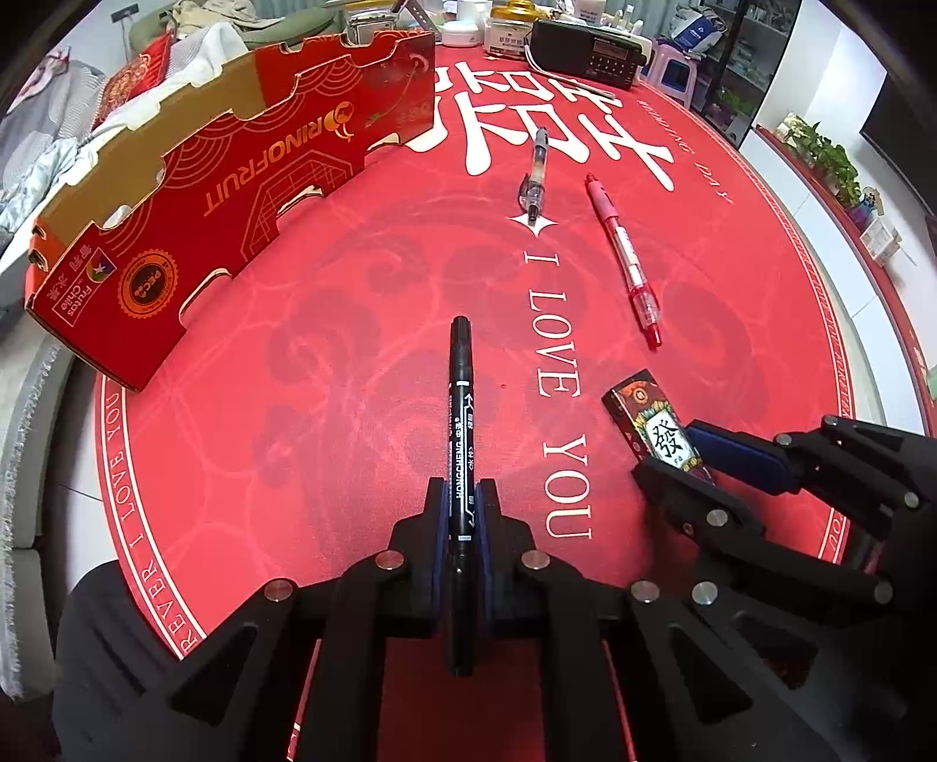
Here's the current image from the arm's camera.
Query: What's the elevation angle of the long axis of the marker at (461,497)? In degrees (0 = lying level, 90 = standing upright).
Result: 1 degree
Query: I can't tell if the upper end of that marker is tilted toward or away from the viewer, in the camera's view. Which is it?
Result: away from the viewer
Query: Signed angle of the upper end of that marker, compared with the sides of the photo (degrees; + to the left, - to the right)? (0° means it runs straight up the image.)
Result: 0
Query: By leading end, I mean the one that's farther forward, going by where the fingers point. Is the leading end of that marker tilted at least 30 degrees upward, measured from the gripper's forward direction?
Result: yes
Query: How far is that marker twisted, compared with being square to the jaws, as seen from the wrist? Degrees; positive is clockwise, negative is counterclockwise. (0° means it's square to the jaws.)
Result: 0
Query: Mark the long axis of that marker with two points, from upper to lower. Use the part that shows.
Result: (461,316) and (461,676)
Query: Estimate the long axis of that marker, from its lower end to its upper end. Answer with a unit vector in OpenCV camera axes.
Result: [-0.01, -0.90, 0.44]
